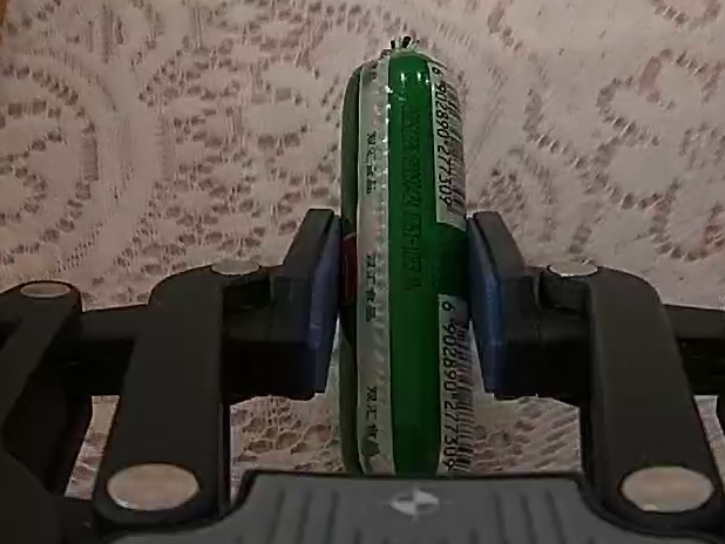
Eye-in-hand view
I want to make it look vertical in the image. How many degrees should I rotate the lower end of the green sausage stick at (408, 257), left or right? 0°.
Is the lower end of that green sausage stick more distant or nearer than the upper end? Nearer.
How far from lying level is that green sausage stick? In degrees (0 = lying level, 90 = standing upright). 1°.
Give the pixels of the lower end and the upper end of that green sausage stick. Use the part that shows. (410, 476) and (406, 36)
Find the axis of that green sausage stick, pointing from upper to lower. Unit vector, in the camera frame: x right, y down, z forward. x=-0.02, y=0.92, z=-0.40
